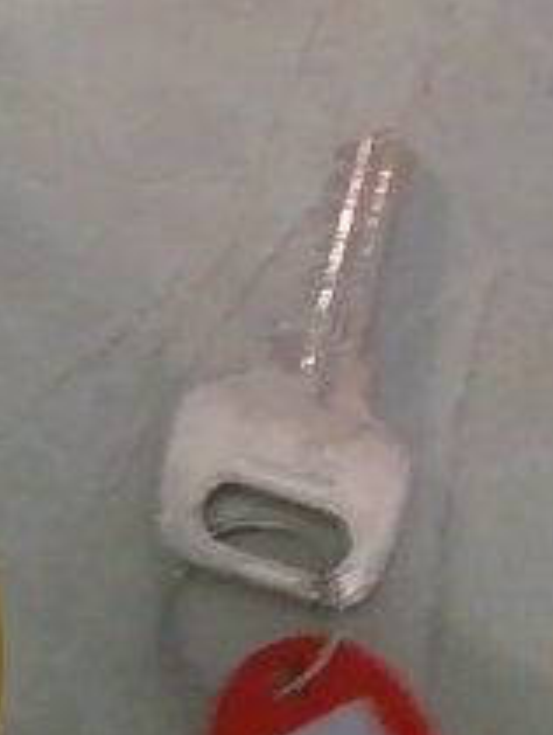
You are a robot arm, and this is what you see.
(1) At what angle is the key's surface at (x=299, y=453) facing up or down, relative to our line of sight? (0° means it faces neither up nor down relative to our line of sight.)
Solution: Up by 18 degrees
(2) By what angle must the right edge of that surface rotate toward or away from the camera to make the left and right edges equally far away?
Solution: Turn it toward the camera by 5 degrees
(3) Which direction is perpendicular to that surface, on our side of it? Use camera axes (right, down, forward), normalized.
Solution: [0.06, -0.36, -0.93]
